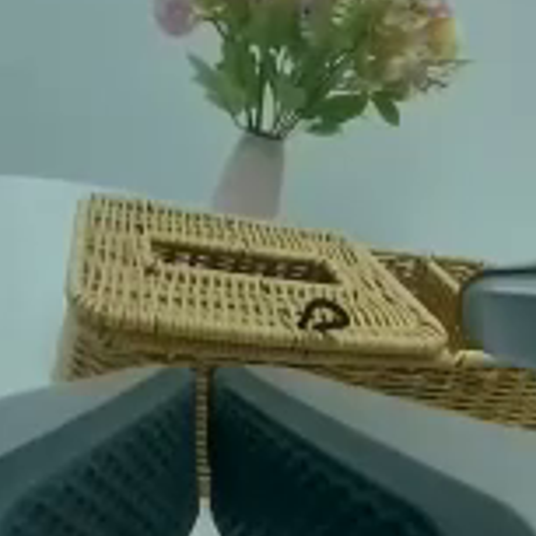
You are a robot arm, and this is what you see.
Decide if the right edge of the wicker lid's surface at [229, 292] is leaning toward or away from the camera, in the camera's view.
away from the camera
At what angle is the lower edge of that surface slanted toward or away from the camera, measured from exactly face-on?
61° toward the camera
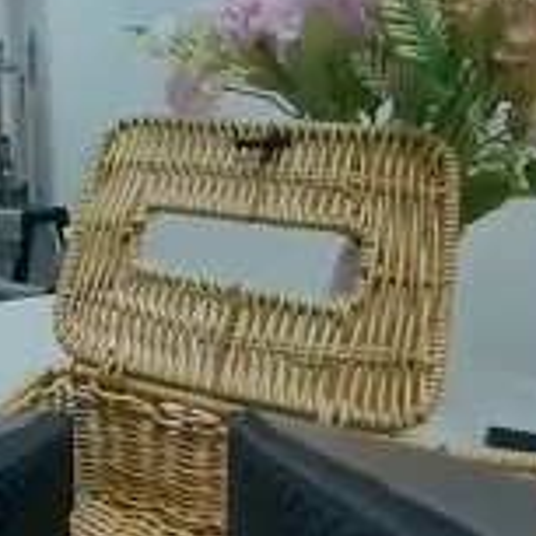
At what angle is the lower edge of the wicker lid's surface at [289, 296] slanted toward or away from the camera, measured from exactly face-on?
5° toward the camera
